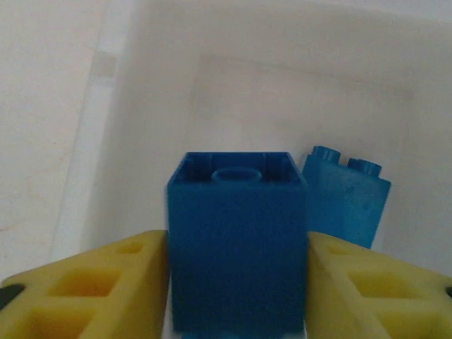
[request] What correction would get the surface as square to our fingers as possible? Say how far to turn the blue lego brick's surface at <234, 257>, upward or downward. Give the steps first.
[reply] Normal (right, down, forward): [-0.03, 0.19, -0.98]
Fingers: [0.02, -0.57, 0.82]
Result: turn it downward by 24°
